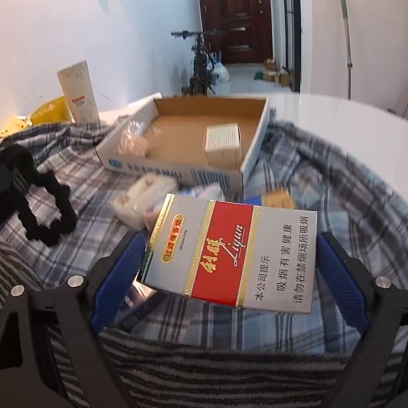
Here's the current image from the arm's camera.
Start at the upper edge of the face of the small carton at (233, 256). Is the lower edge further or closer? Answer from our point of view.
closer
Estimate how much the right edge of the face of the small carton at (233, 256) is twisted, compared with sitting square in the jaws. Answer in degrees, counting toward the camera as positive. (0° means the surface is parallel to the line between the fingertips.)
4
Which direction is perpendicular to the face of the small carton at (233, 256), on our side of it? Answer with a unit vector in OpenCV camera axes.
x=-0.14, y=-0.51, z=-0.85
